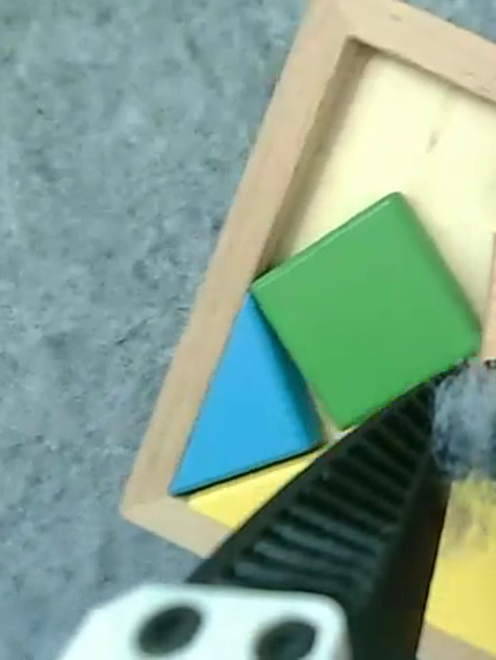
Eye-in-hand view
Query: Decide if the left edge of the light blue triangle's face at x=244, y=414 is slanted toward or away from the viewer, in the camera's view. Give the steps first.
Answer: Normal (right, down, forward): (-0.45, 0.21, -0.87)
Result: away from the viewer
